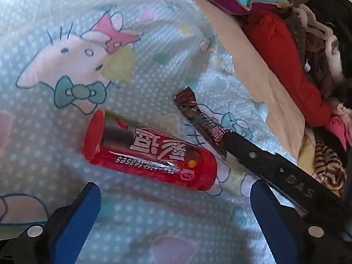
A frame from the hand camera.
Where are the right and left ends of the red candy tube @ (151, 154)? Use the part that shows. (217, 175) and (86, 131)
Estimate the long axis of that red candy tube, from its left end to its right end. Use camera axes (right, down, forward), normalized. [0.76, 0.33, 0.56]
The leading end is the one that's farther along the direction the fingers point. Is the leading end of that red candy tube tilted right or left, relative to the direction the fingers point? right
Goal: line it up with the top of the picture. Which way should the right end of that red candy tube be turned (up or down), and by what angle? turn it up by 19 degrees
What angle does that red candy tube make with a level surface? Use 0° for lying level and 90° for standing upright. 0 degrees
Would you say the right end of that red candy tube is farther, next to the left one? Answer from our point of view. yes
